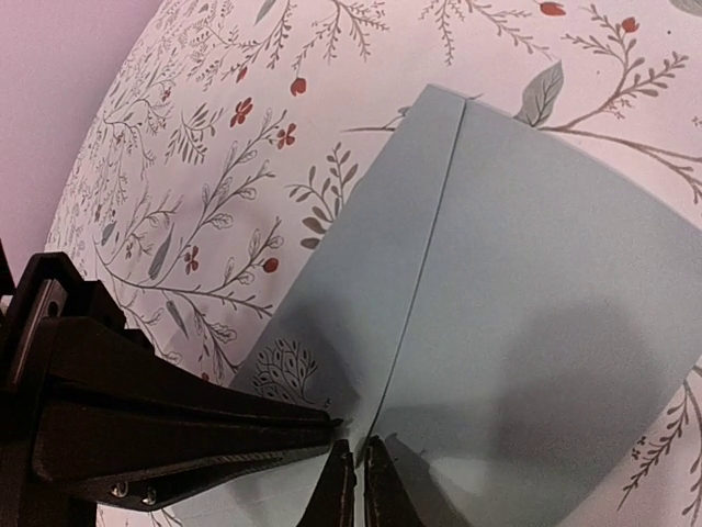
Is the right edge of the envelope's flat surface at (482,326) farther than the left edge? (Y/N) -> N
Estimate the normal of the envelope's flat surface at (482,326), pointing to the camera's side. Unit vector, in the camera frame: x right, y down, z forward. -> [-0.55, -0.22, -0.80]
